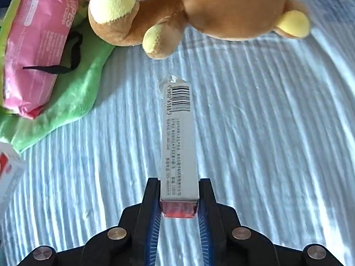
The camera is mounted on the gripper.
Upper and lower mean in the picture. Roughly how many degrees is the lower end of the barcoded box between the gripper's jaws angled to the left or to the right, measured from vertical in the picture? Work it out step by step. Ends: lower 179,219; upper 178,75
Result: 0 deg
